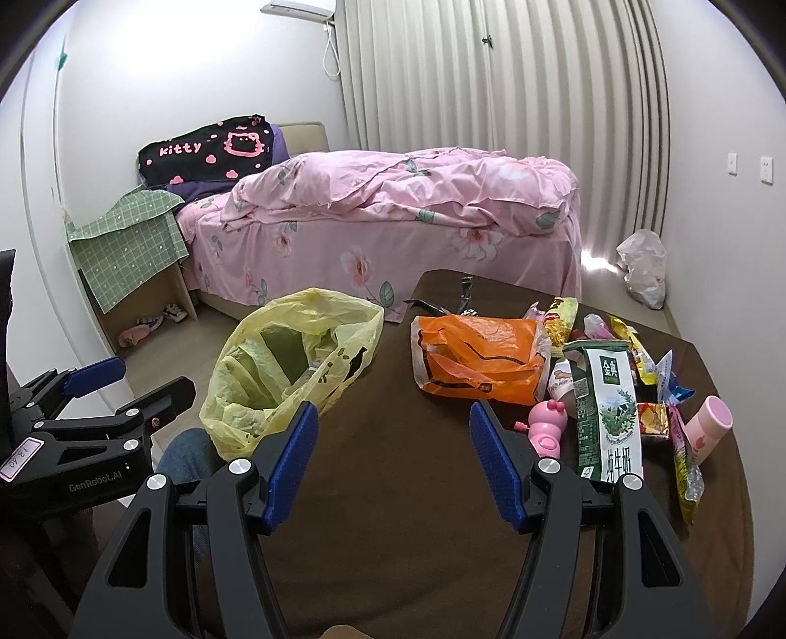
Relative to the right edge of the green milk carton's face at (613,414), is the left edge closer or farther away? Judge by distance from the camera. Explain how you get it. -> Normal (right, down, forward): x=0.09, y=-0.50, z=-0.86
Result: Closer.
